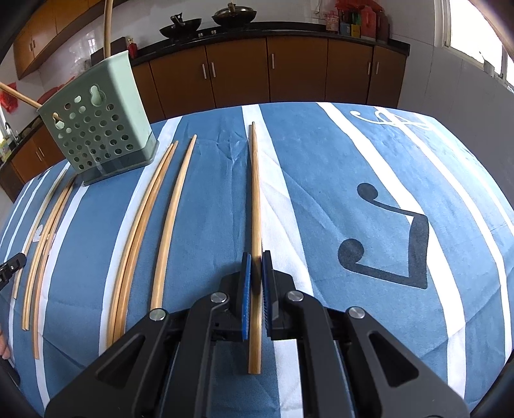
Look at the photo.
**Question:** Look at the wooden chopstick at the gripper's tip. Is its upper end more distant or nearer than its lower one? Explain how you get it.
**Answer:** Ends: upper column 254, row 122; lower column 257, row 374
Axis, lower to upper (right, down, forward): x=-0.01, y=-0.78, z=0.63
Result: More distant

